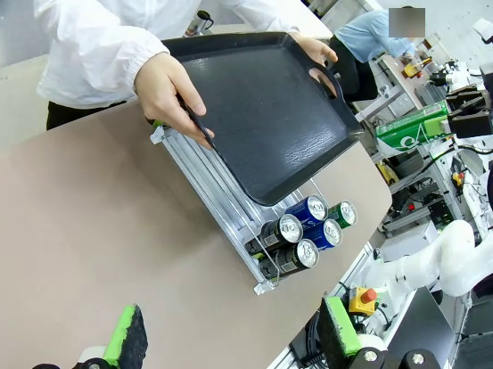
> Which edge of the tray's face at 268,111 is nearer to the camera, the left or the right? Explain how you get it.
Normal (right, down, forward): (0.54, -0.39, -0.74)
Result: Left.
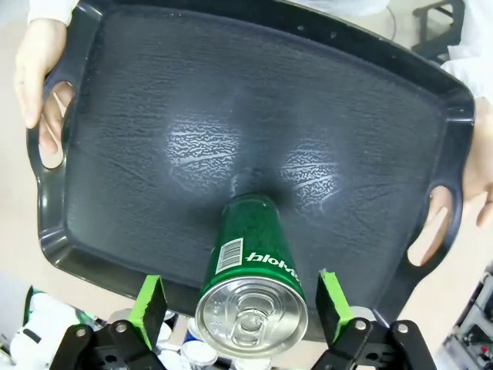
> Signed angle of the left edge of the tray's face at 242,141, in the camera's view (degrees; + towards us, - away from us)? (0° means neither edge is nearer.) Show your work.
Normal (right, down, forward): (-0.03, 0.23, -0.97)
Result: -2
